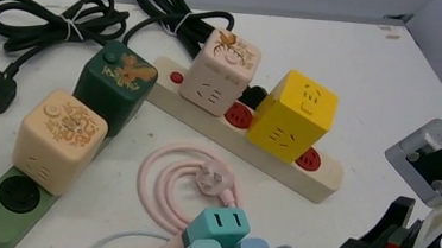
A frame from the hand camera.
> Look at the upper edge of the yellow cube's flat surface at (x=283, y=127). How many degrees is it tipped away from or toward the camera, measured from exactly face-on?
37 degrees toward
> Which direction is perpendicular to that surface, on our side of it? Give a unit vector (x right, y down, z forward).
(-0.28, 0.59, -0.76)
